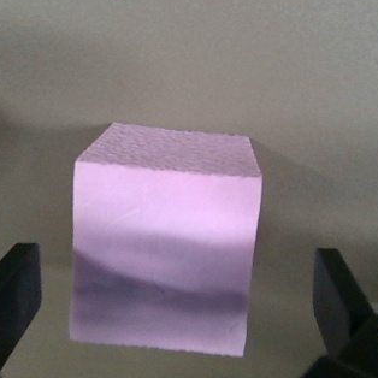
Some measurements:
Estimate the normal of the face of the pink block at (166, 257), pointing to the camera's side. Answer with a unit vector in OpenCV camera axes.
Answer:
(-0.05, 0.32, -0.95)
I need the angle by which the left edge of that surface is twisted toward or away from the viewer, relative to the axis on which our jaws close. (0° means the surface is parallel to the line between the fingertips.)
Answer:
away from the viewer by 1 degree
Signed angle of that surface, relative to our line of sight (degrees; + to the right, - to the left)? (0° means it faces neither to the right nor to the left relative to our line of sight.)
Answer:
-6
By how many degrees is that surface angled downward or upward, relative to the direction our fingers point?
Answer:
downward by 2 degrees
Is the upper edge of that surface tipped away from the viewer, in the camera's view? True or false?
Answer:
false
